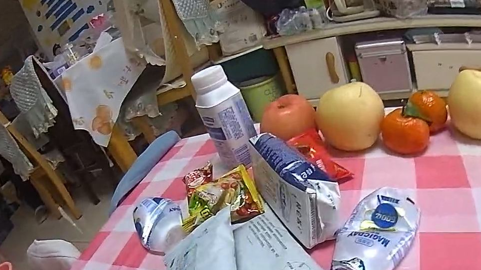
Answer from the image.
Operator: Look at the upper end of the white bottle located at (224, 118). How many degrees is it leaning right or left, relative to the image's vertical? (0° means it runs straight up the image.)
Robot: 19 deg left
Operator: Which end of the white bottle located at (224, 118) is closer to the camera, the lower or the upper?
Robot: upper
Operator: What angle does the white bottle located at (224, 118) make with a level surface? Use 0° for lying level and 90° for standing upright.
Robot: 84 deg
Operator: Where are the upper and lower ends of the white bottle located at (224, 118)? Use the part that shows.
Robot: (206, 67) and (241, 168)
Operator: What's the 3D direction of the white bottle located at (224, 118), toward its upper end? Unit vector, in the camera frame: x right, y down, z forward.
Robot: [-0.29, -0.90, -0.31]
